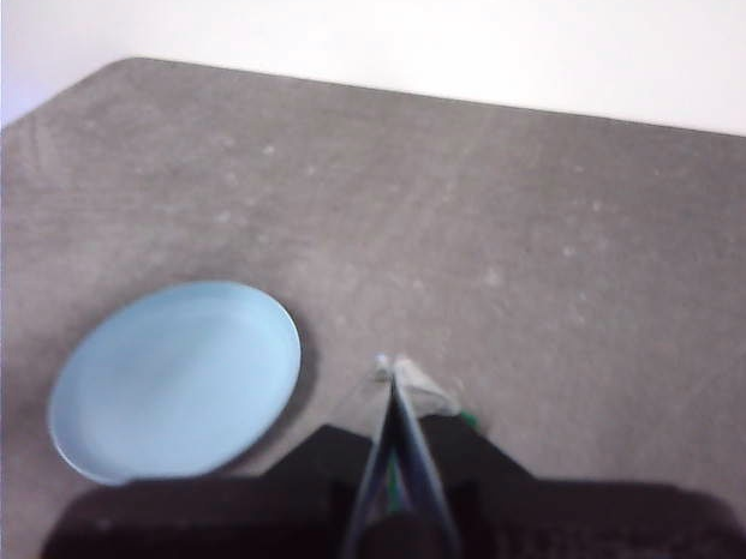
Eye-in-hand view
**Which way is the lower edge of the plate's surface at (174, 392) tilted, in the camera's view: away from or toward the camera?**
Toward.

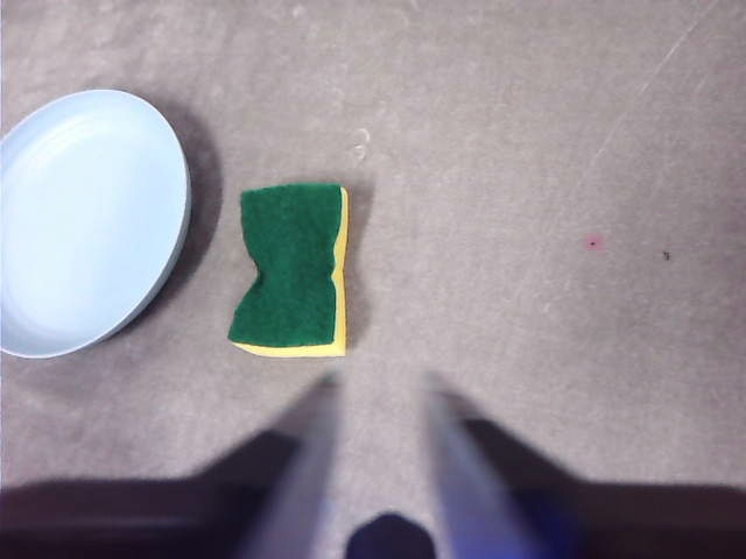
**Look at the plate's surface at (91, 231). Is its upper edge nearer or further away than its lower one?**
Further away.

